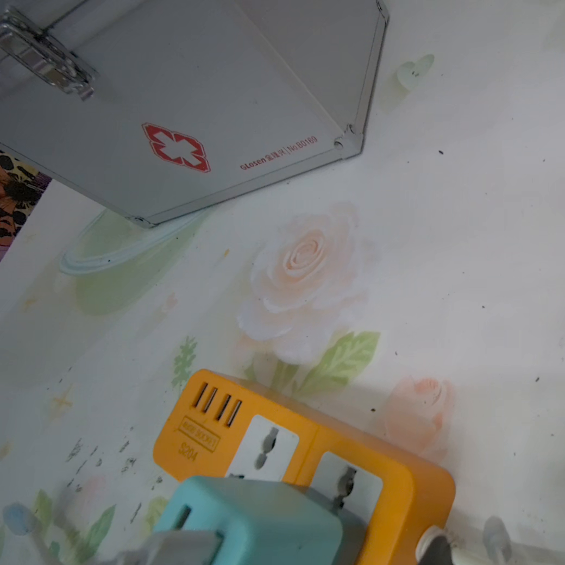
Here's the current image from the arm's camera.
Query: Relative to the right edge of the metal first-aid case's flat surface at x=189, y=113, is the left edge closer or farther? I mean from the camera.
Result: Farther
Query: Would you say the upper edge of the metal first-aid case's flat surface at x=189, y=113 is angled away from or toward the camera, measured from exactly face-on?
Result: Toward
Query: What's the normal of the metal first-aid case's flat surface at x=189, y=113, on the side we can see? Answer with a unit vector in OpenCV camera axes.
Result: (-0.23, 0.87, -0.44)
